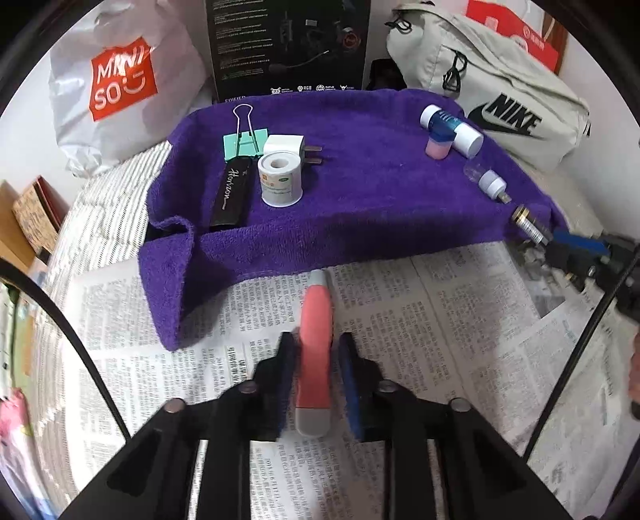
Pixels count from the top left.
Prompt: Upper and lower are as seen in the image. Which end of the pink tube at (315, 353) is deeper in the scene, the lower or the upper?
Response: Upper.

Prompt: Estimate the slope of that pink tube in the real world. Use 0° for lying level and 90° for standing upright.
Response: 2°.

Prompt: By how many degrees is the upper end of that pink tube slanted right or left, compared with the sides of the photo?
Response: 2° right.

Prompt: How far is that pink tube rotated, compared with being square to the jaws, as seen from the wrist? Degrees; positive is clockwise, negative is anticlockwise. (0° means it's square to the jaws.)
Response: 2

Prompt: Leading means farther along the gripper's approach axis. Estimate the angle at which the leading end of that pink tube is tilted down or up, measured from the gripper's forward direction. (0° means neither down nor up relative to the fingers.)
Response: 47° up.

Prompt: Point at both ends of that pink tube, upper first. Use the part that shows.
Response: (317, 269) and (313, 437)

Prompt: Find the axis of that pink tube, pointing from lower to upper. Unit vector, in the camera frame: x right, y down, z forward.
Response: [0.02, -0.85, 0.53]

